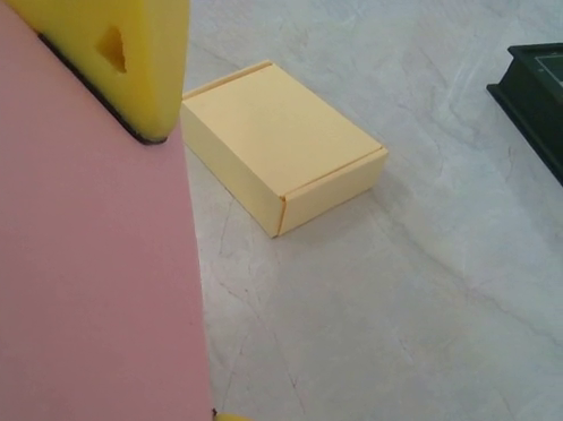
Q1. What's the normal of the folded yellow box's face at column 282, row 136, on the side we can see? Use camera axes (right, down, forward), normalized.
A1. x=0.11, y=-0.66, z=-0.74

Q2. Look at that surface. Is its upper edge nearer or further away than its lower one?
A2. Further away.

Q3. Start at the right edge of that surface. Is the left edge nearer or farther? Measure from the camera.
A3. Nearer.

